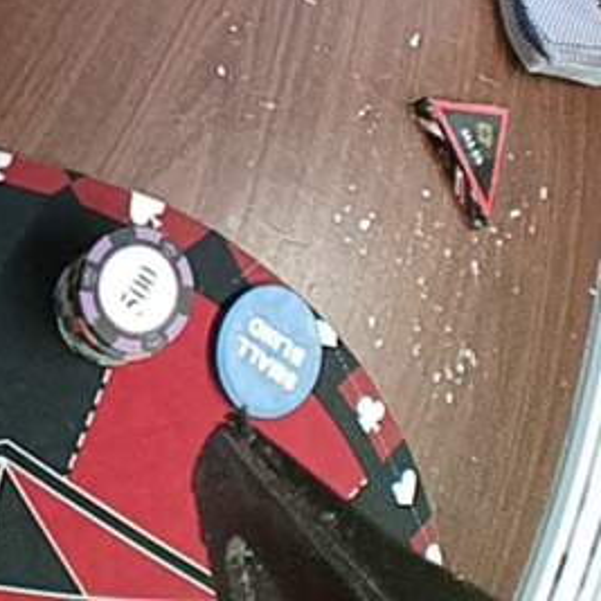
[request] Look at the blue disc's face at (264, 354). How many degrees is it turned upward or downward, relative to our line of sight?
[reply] Up by 1 degree
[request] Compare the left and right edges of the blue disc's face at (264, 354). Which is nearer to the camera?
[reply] Left
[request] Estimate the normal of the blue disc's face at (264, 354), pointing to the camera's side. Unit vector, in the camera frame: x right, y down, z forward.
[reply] (0.62, -0.08, -0.78)
